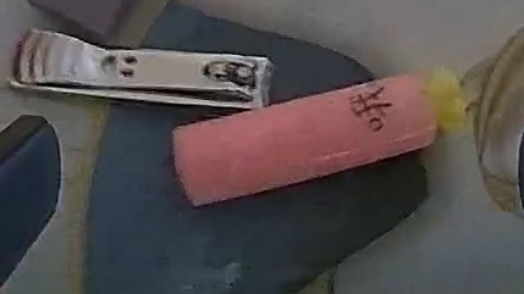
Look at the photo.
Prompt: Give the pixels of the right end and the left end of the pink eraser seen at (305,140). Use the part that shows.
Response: (433,104) and (176,173)

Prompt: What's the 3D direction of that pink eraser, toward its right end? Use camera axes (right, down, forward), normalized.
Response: (0.96, -0.25, 0.08)

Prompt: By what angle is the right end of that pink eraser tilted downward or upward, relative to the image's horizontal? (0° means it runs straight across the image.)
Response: up by 15°

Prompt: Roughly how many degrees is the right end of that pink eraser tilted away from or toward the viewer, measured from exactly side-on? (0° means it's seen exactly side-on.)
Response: away by 8°

